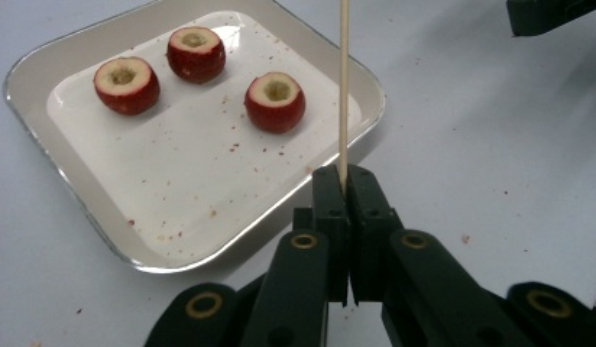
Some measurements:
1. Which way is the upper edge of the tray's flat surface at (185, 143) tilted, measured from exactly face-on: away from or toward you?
away
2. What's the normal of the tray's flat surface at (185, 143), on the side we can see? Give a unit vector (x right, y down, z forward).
[0.07, -0.48, -0.87]
